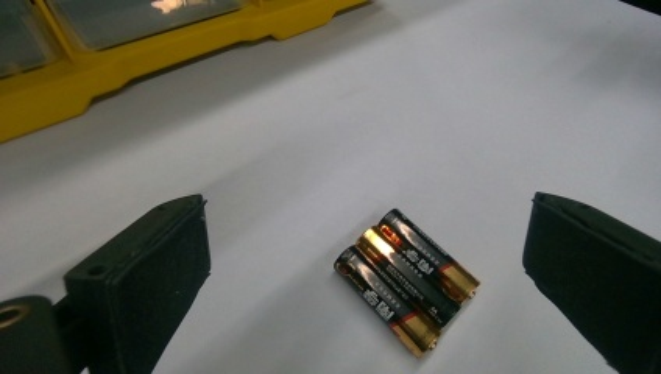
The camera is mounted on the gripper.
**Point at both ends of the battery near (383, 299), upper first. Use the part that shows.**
(340, 255) and (432, 348)

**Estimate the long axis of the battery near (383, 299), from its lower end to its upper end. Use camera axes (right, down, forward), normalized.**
[-0.68, -0.62, 0.39]

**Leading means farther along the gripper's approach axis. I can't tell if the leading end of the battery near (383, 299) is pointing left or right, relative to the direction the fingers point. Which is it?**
Left.

